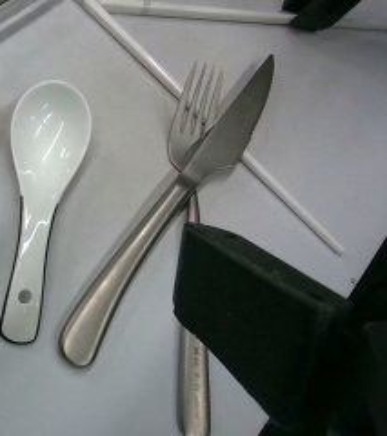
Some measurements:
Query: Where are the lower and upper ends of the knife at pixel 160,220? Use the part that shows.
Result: 56,351 and 285,61
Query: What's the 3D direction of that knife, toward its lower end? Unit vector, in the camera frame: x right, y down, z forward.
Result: (-0.47, 0.69, -0.55)
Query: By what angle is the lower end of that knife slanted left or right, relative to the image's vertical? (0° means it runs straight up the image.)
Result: left by 38°
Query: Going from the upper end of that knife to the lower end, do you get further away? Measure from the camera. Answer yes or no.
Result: no
